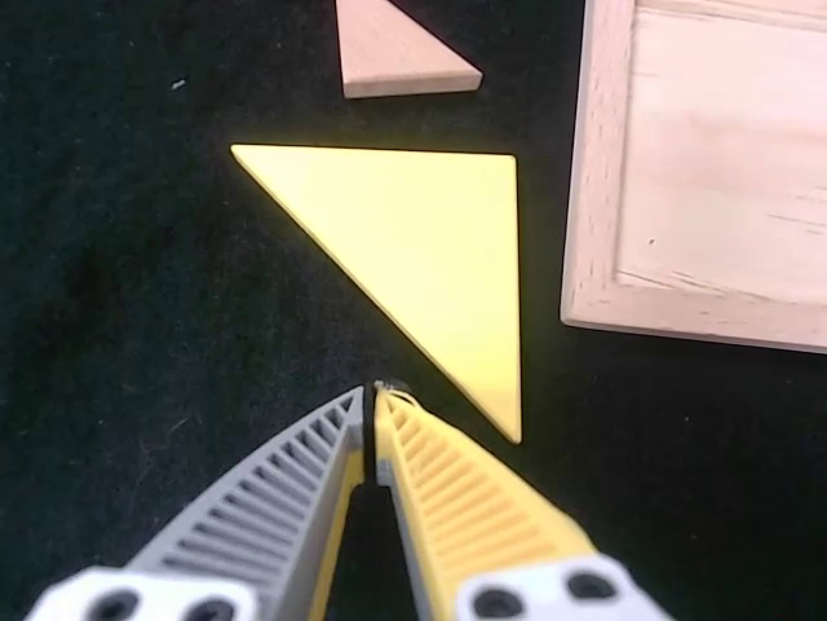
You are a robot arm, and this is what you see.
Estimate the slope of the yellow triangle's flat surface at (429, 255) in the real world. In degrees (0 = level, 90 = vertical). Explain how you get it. Normal (right, down, forward): x=0.03, y=-0.11, z=-0.99
Up: x=0.03, y=-0.10, z=-0.99
Result: 1 deg.
